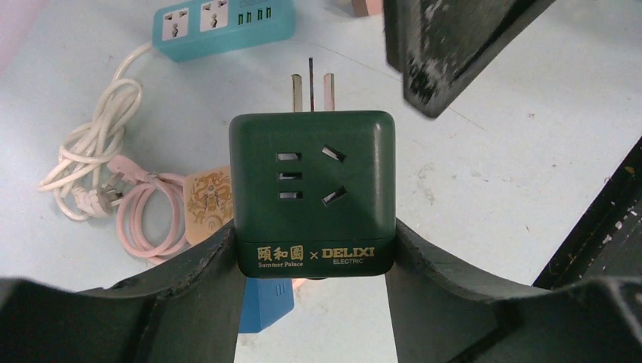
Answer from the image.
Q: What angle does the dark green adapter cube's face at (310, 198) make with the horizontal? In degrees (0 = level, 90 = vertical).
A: 23°
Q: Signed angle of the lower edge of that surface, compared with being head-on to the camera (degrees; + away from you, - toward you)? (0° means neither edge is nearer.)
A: 11
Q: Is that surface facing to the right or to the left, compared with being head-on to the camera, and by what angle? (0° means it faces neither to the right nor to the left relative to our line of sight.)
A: left by 3°
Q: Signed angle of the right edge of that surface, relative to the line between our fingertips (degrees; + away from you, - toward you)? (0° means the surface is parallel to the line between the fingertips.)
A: -1
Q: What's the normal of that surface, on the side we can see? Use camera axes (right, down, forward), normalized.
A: x=-0.01, y=0.13, z=-0.99
